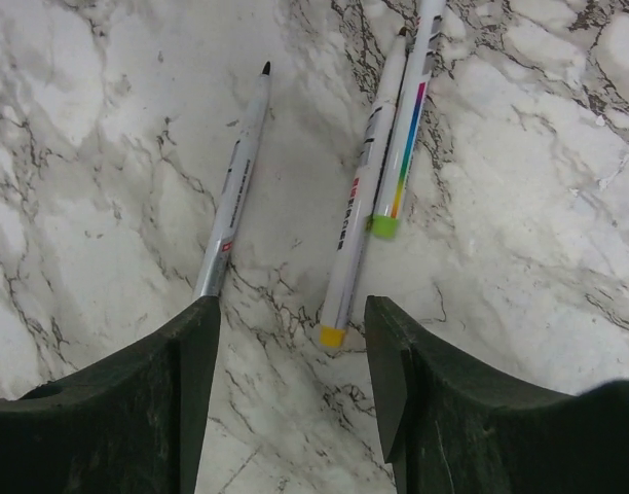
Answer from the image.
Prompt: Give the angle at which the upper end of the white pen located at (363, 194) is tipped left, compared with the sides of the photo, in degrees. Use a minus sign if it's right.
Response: -13

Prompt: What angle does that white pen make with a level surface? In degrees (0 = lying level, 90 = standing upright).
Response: 0°.

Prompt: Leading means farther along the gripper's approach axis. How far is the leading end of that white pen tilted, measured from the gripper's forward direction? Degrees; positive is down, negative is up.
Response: -40

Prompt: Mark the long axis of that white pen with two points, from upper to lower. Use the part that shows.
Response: (402, 28) and (327, 345)

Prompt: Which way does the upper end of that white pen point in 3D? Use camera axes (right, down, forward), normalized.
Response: x=0.23, y=-0.97, z=0.01

